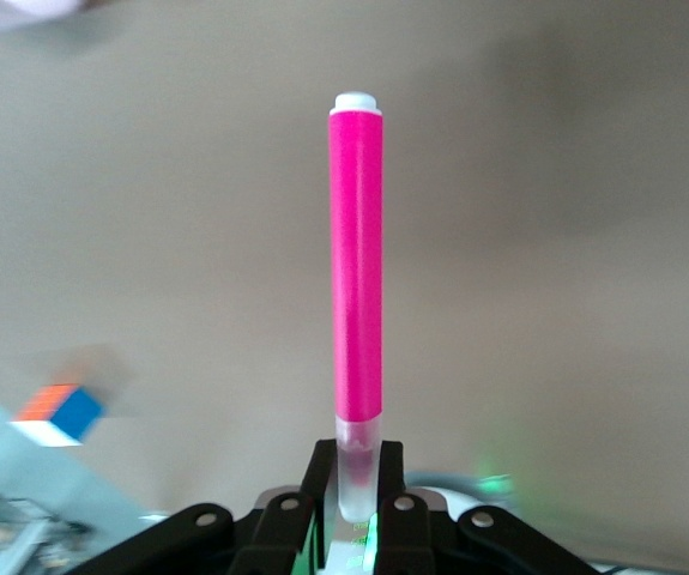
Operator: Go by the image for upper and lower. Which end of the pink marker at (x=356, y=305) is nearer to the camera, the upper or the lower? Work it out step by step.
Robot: Ends: lower (x=361, y=521); upper (x=351, y=92)
Axis, upper to lower (right, down, forward): (0.03, 0.97, 0.22)
Result: the upper end
